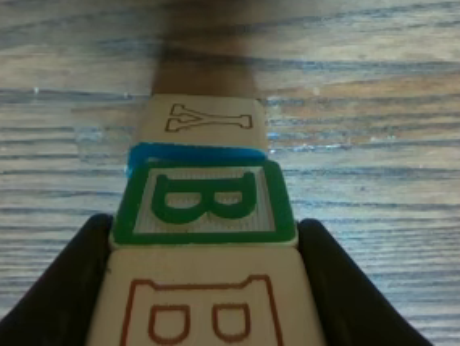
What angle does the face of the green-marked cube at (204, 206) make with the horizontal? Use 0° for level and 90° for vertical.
84°
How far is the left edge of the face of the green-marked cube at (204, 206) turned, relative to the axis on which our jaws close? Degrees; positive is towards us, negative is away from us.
1
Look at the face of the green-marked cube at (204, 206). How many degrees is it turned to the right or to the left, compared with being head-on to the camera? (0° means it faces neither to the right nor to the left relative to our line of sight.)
1° right
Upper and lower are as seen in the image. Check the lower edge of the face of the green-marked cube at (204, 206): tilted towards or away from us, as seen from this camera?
Towards
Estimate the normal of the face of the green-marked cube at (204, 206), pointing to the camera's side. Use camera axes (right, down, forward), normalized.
(0.03, -0.83, -0.56)
